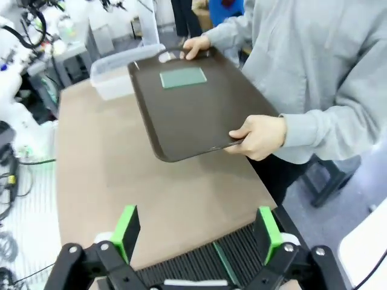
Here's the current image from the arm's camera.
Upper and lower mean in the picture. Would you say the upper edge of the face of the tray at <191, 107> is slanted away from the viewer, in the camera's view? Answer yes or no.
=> Yes
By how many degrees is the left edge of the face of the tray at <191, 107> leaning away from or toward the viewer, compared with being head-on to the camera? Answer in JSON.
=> {"direction": "none", "degrees": 0}
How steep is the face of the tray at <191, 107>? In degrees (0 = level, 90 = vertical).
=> 3 degrees
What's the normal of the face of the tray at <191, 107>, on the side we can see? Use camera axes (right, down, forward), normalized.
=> (0.00, -0.60, -0.80)
